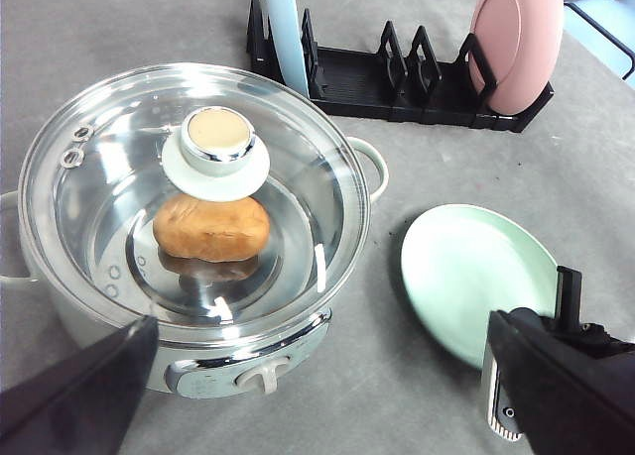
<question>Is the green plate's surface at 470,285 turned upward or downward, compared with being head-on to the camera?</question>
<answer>Upward</answer>
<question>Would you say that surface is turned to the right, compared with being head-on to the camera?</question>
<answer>Yep</answer>
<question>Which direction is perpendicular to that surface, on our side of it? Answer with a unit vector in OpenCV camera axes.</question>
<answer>[0.22, -0.53, -0.82]</answer>
